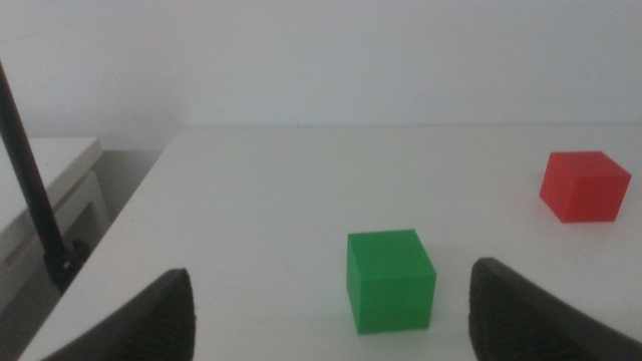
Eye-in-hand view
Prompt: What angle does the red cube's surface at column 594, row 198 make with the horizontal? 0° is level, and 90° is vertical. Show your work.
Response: Normal (right, down, forward): [0.01, 0.52, -0.86]
Up: [-0.03, -0.88, -0.48]
Result: 88°

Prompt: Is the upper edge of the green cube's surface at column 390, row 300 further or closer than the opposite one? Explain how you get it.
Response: Normal (right, down, forward): [0.06, 0.51, -0.86]
Result: closer

